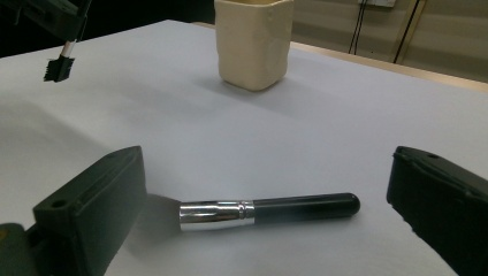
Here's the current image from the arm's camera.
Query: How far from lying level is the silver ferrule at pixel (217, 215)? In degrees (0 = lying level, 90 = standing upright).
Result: 1 deg
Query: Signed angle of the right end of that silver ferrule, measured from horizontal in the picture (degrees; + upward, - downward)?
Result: 4
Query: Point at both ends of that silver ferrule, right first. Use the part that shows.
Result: (254, 212) and (180, 217)
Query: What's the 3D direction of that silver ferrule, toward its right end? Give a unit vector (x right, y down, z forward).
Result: (0.99, -0.05, 0.10)
